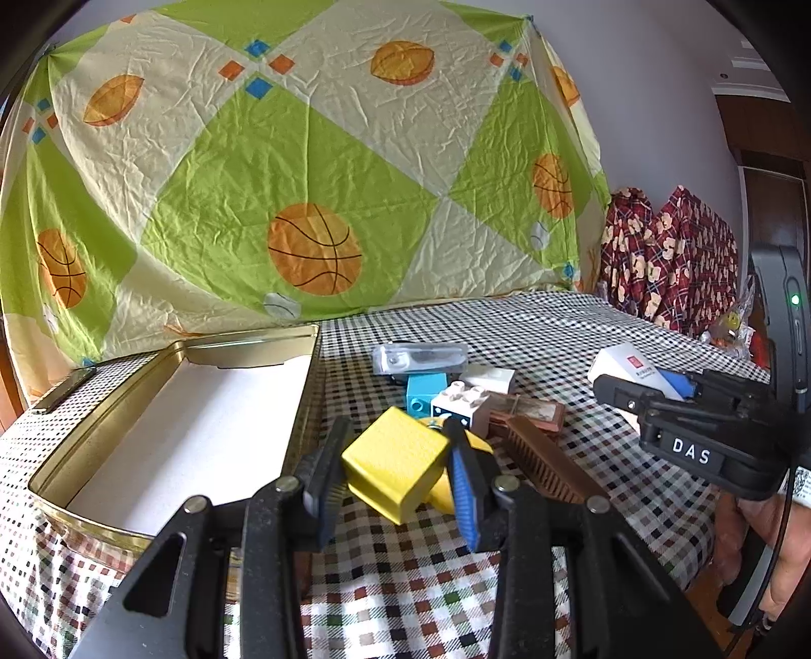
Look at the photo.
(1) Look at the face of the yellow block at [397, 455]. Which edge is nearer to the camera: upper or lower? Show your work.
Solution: Normal (right, down, forward): x=0.01, y=-0.78, z=-0.63
Result: the lower edge
